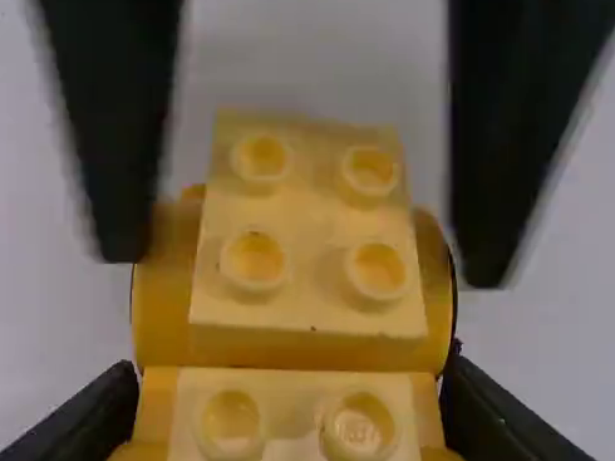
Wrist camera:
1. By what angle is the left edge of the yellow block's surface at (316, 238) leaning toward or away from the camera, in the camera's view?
5 degrees toward the camera
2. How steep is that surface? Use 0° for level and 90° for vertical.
4 degrees
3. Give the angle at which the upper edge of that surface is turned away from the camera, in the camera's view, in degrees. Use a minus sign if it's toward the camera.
28
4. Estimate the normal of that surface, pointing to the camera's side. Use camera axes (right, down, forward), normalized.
[0.06, -0.48, -0.88]
